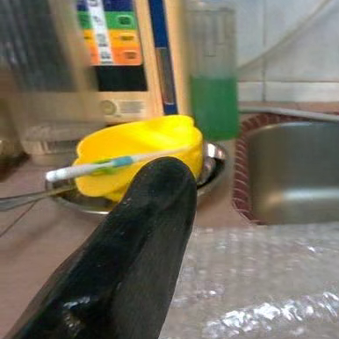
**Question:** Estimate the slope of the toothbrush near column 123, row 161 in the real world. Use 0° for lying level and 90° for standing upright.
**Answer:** 14°

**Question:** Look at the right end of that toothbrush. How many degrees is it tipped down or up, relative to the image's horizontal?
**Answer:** up by 12°

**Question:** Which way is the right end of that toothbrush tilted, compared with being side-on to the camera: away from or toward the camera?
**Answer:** away

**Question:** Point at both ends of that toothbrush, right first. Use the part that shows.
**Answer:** column 191, row 147 and column 46, row 178

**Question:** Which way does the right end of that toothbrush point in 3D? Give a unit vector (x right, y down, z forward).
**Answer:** [0.68, -0.20, 0.70]

